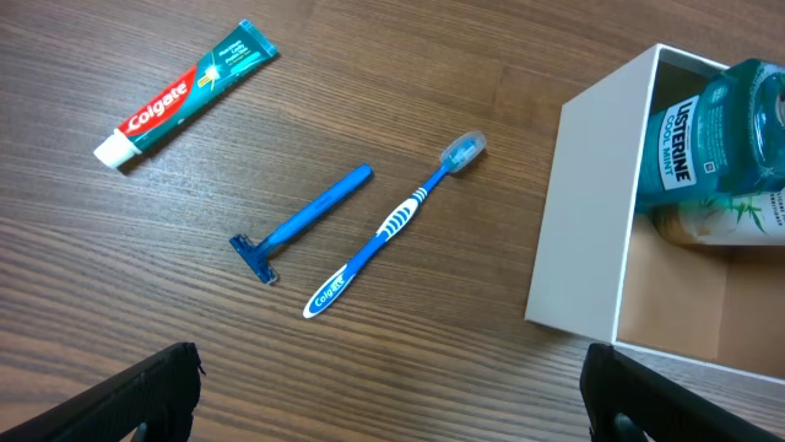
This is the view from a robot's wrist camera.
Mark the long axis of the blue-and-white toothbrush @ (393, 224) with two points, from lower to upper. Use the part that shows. (306, 317) and (480, 131)
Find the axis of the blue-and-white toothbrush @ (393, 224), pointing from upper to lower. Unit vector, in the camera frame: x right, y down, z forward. (-0.67, 0.72, -0.18)
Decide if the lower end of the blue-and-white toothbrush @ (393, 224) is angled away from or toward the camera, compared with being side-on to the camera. toward
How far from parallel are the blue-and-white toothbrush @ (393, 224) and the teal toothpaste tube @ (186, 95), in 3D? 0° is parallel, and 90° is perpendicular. 5 deg
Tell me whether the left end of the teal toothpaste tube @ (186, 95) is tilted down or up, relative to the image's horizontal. down
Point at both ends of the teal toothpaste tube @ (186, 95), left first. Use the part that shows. (102, 162) and (264, 33)
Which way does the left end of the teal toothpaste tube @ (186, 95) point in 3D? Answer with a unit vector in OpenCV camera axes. (-0.66, 0.71, -0.26)
